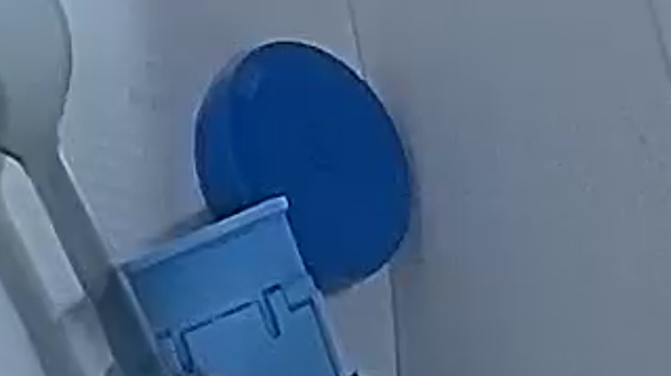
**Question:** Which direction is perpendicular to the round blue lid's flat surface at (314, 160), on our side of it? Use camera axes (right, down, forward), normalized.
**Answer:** x=0.61, y=-0.36, z=-0.71

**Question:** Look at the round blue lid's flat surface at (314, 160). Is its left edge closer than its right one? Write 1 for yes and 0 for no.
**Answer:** 1

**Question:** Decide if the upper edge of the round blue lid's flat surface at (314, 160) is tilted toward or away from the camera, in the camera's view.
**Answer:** away from the camera

